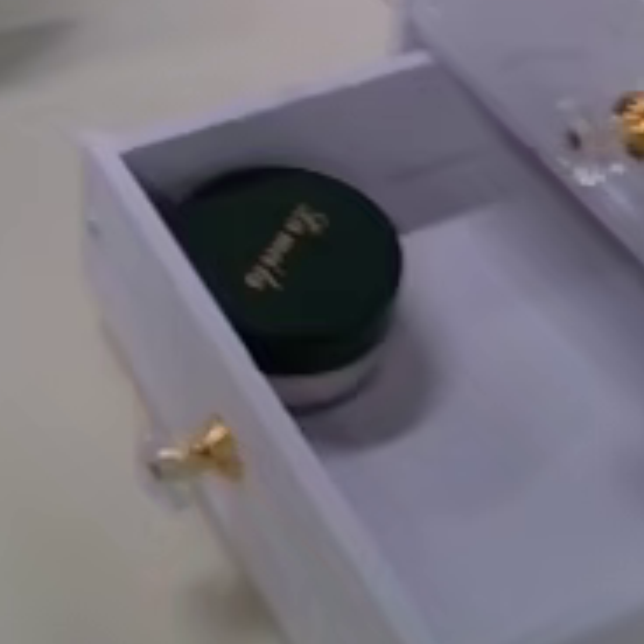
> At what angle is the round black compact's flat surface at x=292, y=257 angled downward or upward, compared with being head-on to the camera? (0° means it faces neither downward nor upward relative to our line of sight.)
41 degrees up
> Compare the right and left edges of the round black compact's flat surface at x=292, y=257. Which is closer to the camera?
Left
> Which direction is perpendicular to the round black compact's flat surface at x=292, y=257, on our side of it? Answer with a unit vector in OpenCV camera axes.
(0.14, -0.61, -0.78)
